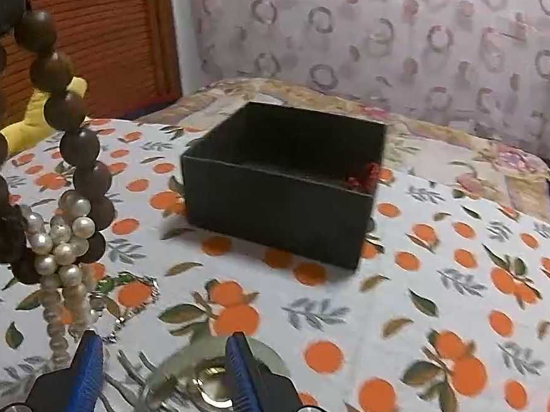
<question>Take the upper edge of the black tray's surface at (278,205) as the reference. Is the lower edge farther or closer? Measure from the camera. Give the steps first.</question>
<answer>Normal (right, down, forward): (-0.33, 0.52, -0.79)
Result: Farther</answer>
